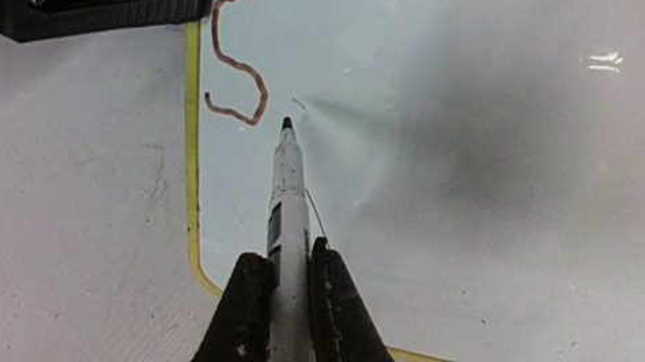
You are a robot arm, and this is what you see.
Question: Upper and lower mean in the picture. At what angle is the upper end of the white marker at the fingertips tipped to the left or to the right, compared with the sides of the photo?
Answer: 1 degree to the left

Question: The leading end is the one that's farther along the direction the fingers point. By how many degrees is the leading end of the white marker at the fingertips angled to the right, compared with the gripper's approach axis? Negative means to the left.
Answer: 0

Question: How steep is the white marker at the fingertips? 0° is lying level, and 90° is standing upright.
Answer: 32 degrees

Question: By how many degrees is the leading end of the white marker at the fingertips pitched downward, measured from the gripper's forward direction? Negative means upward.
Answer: 6

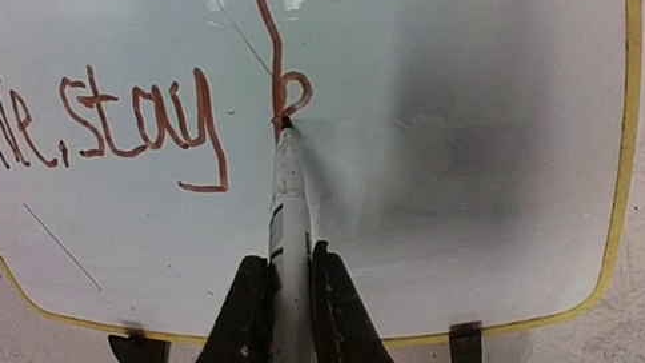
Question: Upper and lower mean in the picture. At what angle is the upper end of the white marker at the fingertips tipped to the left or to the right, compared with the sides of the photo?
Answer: 2 degrees to the left

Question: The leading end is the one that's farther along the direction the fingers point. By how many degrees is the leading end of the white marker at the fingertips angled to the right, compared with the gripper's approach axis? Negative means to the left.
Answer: -1

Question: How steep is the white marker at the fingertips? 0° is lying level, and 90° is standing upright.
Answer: 34 degrees

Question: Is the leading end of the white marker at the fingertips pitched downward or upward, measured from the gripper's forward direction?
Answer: Downward

